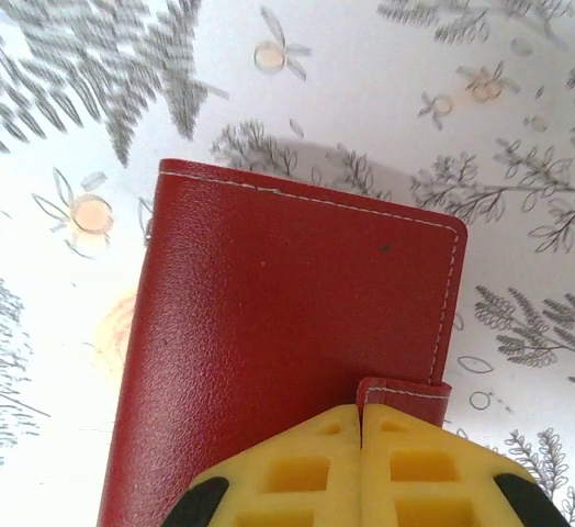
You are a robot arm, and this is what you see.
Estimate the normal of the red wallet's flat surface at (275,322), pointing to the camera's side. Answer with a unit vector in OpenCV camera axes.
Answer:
[-0.03, 0.08, -1.00]
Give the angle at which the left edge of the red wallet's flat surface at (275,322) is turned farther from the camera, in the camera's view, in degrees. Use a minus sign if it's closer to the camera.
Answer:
3
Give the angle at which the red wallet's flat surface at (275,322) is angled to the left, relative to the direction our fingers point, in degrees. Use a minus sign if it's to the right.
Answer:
-8
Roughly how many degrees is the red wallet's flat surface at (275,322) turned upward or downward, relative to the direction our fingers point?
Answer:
Up by 20°
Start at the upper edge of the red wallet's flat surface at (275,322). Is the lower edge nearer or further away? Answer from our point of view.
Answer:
Further away
